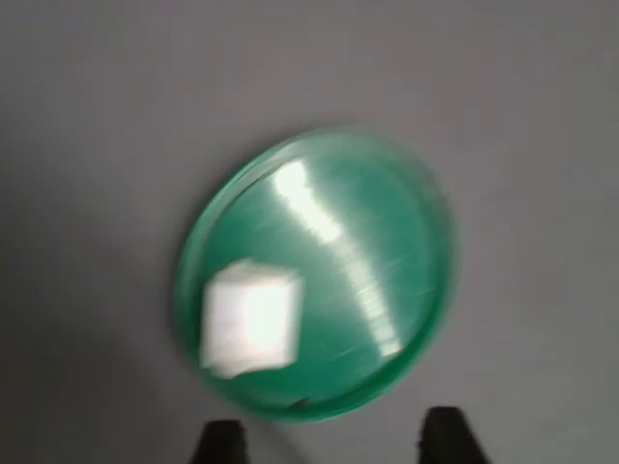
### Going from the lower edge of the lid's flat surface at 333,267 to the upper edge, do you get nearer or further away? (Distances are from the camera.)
nearer

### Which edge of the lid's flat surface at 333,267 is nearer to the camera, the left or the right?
the left edge

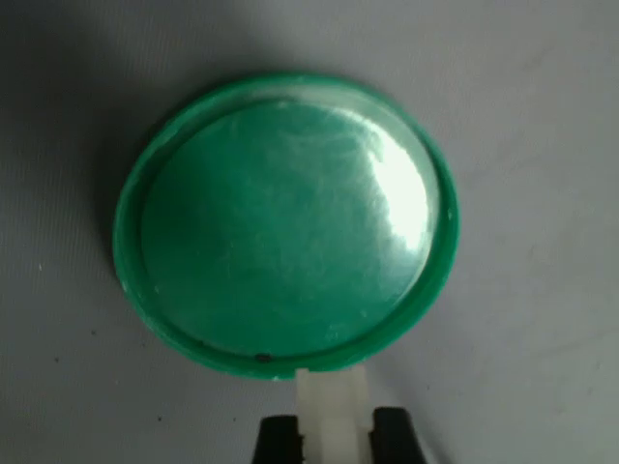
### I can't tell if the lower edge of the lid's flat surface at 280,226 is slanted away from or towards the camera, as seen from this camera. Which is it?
away

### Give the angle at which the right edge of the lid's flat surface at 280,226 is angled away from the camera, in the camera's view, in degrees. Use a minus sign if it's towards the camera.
6

